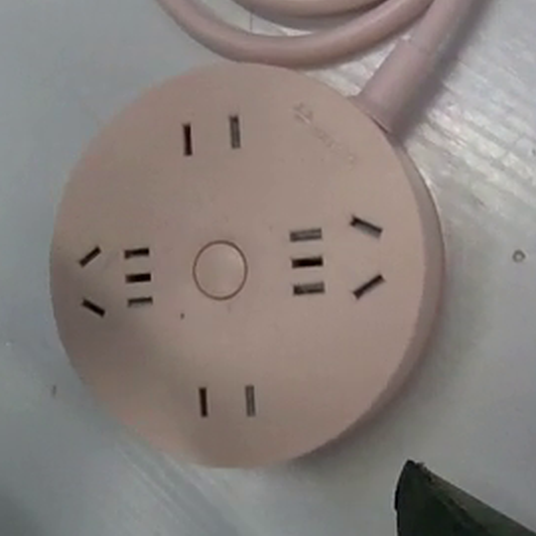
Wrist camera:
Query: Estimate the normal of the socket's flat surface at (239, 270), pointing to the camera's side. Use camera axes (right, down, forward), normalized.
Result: x=-0.32, y=-0.05, z=-0.95
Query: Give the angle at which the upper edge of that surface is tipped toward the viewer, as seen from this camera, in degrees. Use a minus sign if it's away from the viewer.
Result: -3
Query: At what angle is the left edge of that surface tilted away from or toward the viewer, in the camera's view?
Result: 21° away
